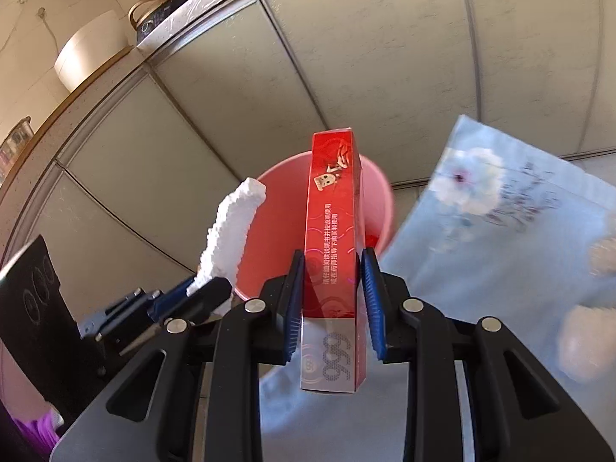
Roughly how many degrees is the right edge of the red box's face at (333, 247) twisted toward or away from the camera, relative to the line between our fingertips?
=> Toward the camera by 7°.
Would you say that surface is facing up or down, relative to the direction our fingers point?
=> Up.
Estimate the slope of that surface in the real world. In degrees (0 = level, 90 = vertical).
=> 16°.
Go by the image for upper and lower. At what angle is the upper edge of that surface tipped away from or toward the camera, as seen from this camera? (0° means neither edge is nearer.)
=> Away from the camera by 17°.
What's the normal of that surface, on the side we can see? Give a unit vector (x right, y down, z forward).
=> (-0.20, -0.36, -0.91)
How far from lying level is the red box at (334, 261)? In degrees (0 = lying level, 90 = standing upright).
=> 7°.
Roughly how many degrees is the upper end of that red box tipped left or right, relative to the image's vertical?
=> Right by 1°.
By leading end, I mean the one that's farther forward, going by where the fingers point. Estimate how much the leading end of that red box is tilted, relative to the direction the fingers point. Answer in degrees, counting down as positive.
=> -45
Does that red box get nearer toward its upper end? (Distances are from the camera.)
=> No.
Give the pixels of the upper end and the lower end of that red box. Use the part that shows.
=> (337, 128) and (331, 392)
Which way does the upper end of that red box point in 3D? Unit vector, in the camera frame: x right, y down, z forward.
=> (0.06, -0.93, 0.35)
